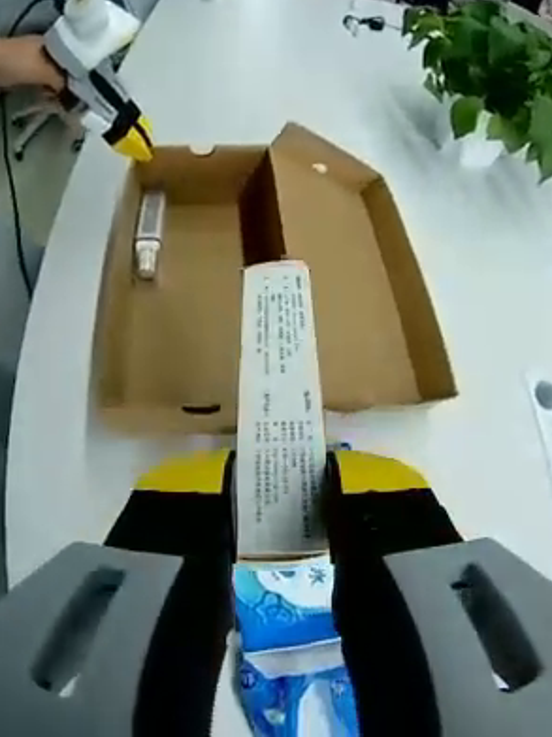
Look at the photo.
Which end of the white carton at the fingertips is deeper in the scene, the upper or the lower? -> the upper end
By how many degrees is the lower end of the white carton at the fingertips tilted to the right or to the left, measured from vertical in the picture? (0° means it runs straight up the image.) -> 0°
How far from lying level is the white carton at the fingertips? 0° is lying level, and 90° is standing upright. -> 5°
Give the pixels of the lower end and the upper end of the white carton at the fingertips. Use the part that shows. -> (280,557) and (279,260)
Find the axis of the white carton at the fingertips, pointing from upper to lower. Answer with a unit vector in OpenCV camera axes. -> (0.00, 0.89, -0.46)
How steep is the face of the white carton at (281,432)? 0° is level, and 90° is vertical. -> 10°
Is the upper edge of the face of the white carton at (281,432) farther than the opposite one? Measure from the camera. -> yes
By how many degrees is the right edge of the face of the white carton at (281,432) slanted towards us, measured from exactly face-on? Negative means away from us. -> 1
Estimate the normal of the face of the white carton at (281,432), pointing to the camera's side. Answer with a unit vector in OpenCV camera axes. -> (-0.03, -0.46, -0.89)
